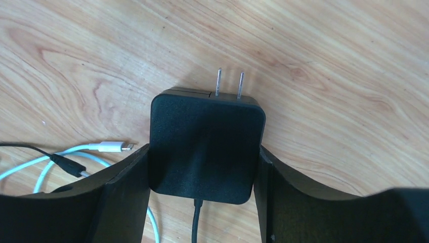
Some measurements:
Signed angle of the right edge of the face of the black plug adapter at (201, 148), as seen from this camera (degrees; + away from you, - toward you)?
-4
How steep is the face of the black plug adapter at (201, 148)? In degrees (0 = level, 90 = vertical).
2 degrees.
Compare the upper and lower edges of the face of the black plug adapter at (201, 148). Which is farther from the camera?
Lower.
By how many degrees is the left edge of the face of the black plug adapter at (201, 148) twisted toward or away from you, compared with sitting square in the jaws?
1 degree away.
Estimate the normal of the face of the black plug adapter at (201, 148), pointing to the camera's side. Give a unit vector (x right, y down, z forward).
(-0.01, 0.25, -0.97)
